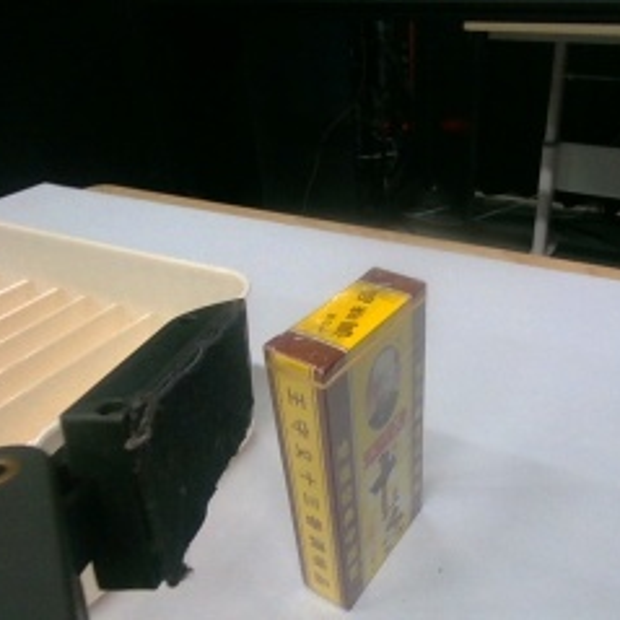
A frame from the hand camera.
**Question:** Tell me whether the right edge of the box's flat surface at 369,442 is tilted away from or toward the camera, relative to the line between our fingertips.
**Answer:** away

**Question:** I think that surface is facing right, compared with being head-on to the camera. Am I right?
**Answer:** yes

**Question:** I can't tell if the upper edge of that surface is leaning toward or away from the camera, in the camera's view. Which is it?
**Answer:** toward

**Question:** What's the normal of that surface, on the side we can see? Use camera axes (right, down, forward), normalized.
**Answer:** (0.75, 0.30, -0.59)

